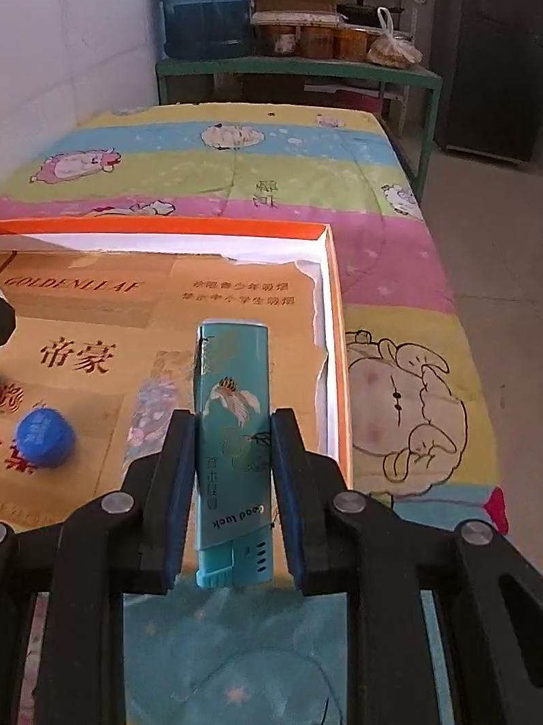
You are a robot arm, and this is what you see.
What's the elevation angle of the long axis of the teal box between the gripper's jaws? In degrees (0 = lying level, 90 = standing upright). 22°.
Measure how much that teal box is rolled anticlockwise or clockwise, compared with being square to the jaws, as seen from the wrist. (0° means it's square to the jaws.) 0°.
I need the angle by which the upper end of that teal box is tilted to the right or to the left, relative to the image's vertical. 0°.
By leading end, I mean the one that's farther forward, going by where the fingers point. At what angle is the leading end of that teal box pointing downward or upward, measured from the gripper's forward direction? 49° up.
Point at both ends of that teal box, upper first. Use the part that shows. (233, 320) and (234, 587)
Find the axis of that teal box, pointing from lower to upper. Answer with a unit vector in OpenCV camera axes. [-0.04, -0.95, 0.32]
